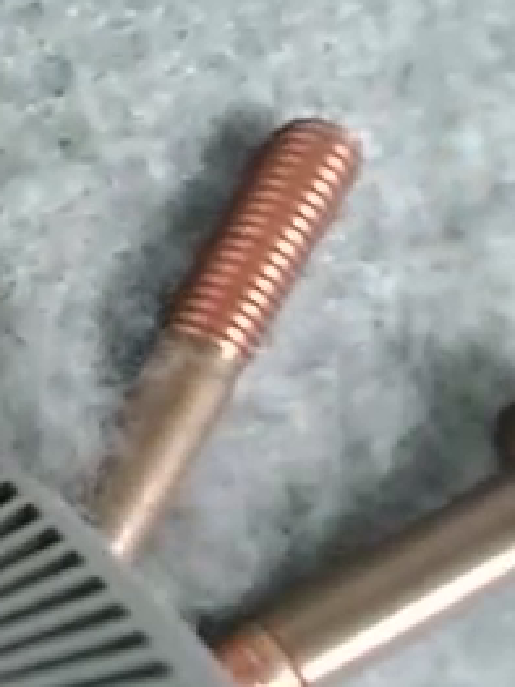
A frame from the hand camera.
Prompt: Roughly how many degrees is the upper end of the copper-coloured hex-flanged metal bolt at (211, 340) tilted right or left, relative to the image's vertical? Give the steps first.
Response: Ends: upper (329, 122); lower (100, 545)
Result: 28 deg right

